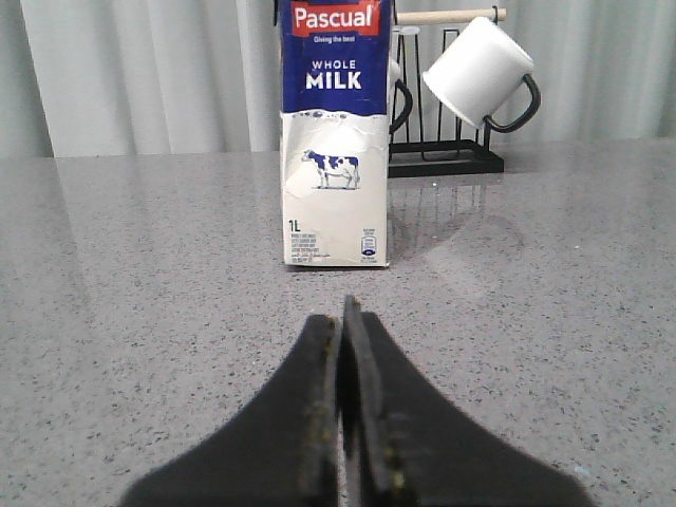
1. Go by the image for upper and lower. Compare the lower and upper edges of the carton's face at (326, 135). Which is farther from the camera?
The lower edge
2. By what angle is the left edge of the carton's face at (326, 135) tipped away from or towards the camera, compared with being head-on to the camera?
6° away from the camera
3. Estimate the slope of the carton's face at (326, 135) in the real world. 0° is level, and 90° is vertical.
87°
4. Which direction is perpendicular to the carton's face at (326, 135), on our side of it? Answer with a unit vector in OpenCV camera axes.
x=-0.09, y=0.36, z=-0.93
